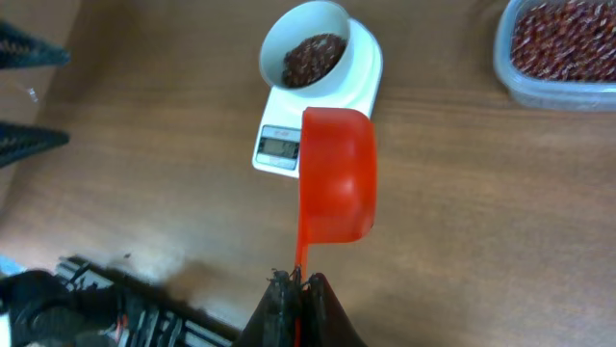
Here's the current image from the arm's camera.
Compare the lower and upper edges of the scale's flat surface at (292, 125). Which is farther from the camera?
Upper
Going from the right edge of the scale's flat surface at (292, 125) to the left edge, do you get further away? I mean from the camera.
Yep
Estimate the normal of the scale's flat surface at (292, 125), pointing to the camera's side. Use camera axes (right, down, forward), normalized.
[-0.46, -0.13, -0.88]
